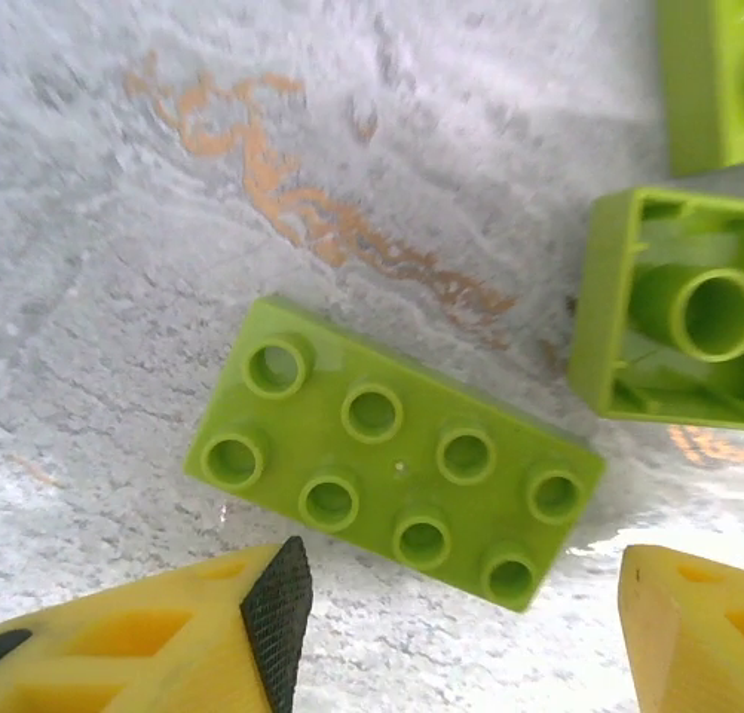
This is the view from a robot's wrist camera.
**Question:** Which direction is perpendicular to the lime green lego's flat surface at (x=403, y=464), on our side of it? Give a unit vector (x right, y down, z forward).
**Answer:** x=-0.07, y=0.18, z=-0.98

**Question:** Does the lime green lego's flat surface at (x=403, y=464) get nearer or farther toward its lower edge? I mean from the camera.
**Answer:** farther

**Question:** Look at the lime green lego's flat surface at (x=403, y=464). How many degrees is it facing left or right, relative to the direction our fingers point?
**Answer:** right by 4°

